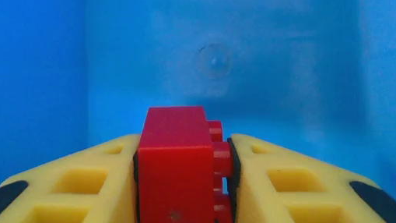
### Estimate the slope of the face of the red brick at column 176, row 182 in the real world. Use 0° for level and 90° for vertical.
18 deg

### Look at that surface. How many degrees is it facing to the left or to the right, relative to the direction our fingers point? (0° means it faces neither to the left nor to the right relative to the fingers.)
1 deg to the right

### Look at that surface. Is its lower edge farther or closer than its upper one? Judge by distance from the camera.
farther

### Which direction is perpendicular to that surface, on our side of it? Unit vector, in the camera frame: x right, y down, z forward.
x=0.05, y=0.31, z=-0.95

